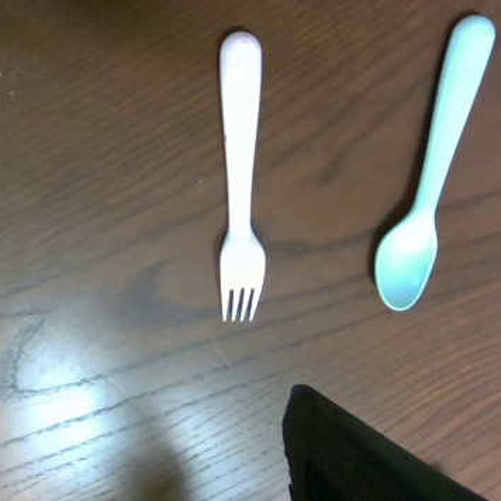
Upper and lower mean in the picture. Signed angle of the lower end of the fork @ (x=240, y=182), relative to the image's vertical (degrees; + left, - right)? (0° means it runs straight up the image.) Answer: -1
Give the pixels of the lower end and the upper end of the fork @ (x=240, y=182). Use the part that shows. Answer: (x=241, y=320) and (x=238, y=32)
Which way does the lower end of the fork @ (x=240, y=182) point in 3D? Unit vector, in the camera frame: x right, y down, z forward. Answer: (0.00, 0.98, 0.18)
